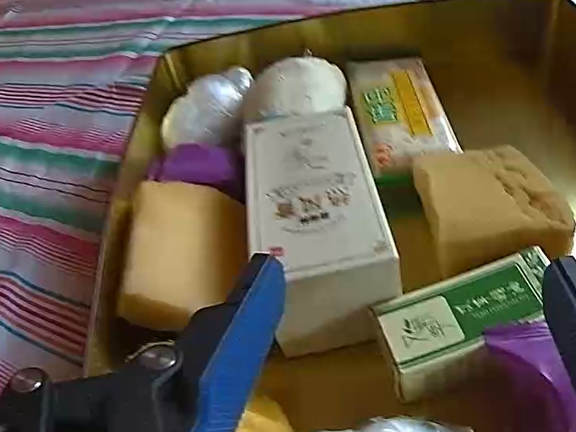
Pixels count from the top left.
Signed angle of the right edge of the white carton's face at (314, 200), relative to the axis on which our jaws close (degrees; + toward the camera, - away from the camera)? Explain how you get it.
Normal (right, down, forward): [-0.22, -0.67, -0.71]
Line between the fingertips: [0.97, 0.03, -0.24]
Result: 4

